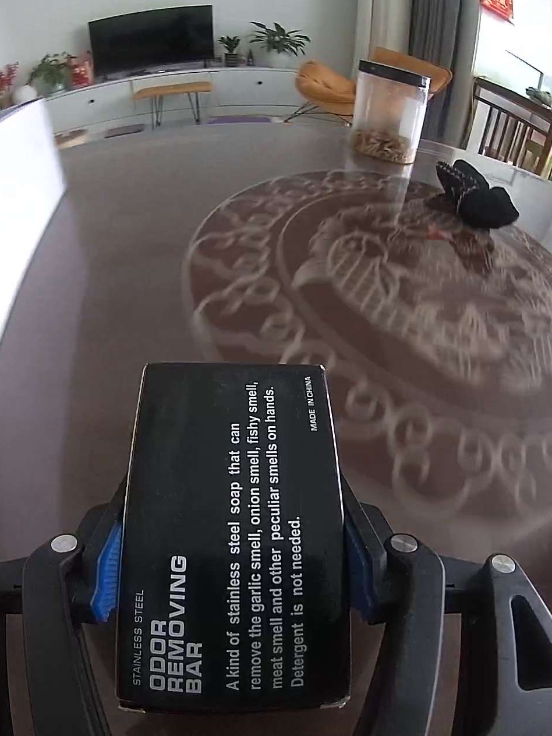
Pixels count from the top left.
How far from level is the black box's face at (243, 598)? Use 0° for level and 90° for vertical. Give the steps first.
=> Normal (right, down, forward): (0.07, -0.70, -0.71)
Up: (0.08, -0.60, -0.80)
Result: 8°
